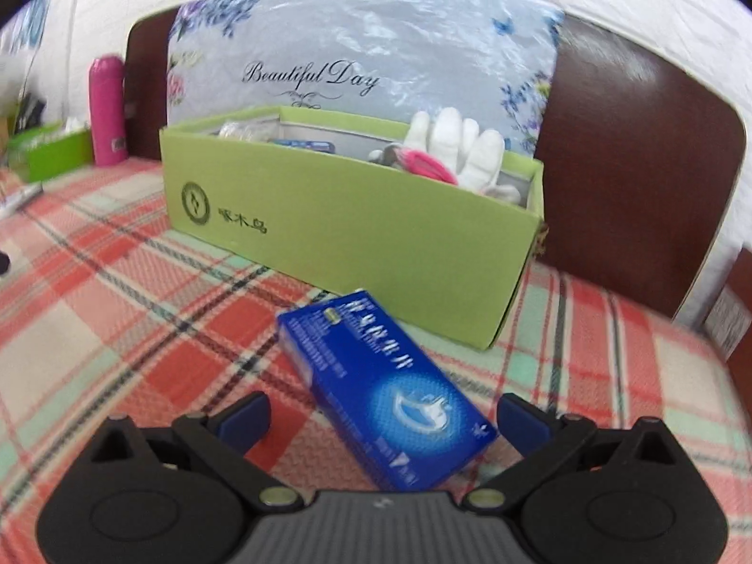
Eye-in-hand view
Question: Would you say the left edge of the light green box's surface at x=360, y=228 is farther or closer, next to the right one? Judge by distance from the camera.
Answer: Farther.

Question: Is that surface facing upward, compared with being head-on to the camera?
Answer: No.

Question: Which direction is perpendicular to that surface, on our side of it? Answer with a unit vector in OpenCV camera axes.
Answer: x=-0.43, y=0.49, z=-0.76

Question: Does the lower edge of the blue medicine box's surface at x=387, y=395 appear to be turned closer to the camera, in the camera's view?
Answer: Yes.

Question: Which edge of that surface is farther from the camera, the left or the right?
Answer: The right edge.

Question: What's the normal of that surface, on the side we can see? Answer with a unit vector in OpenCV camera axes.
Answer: x=0.14, y=-0.79, z=-0.60

